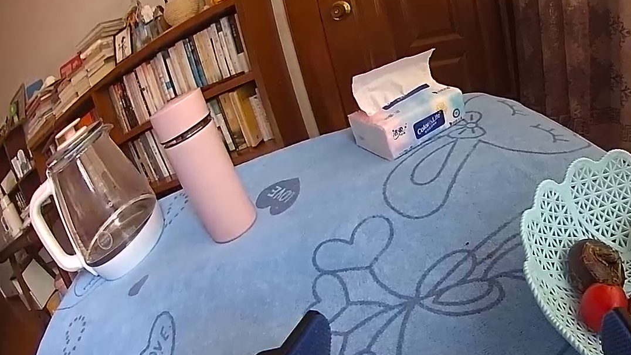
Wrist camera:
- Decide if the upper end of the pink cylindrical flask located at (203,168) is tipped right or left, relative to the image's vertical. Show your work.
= Ends: upper (174,98); lower (239,236)
Result: Left
